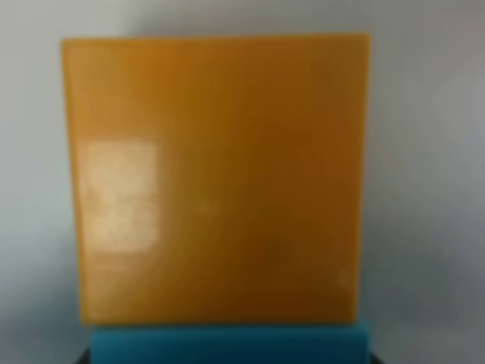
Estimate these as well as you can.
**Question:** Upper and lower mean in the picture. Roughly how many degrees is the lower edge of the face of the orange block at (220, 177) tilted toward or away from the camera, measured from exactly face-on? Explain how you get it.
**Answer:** Normal (right, down, forward): [0.06, 0.14, -0.99]
Result: Away by 8 degrees

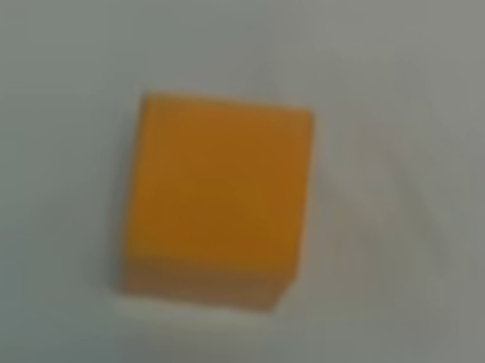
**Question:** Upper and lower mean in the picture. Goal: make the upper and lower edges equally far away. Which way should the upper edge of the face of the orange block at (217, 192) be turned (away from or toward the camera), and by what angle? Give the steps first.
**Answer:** Normal (right, down, forward): [0.03, -0.25, -0.97]
Result: Turn it toward the camera by 14 degrees

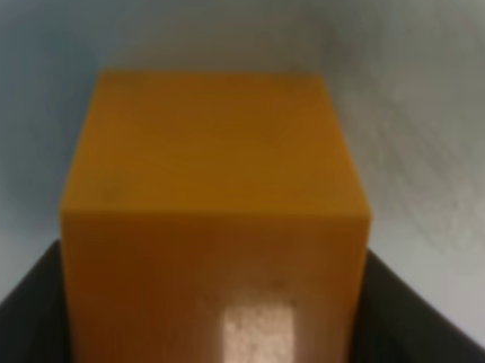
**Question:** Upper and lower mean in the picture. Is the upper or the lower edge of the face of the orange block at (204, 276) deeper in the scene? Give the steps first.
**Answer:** Normal (right, down, forward): [0.10, 0.45, -0.89]
Result: Lower

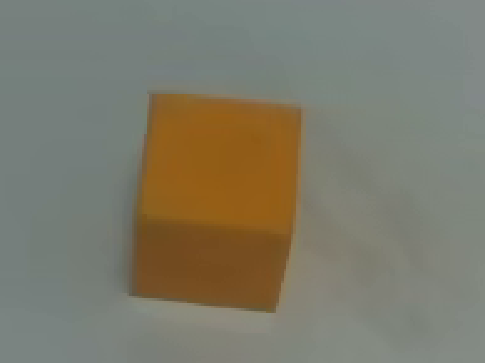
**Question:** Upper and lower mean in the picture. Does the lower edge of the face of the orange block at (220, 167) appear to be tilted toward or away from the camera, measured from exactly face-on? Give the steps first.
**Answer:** Normal (right, down, forward): [0.02, -0.50, -0.86]
Result: Toward

